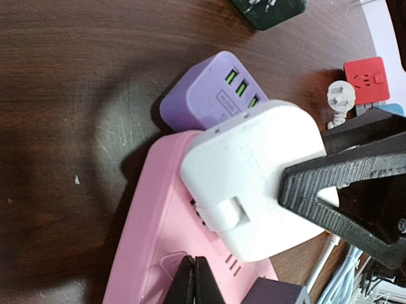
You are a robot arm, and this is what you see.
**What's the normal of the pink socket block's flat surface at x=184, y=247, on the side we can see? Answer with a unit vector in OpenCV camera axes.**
[0.68, -0.06, -0.73]

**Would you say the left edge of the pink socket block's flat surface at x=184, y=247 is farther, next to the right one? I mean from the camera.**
No

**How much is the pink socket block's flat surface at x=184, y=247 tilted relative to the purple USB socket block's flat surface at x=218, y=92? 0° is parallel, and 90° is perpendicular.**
9°

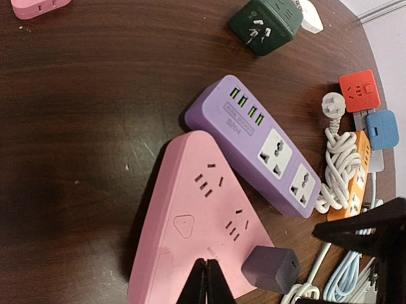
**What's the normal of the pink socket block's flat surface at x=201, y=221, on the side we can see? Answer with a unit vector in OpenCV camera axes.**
[0.59, -0.20, -0.78]

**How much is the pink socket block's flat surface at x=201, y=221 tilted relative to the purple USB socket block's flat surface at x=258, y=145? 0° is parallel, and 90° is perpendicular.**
11°

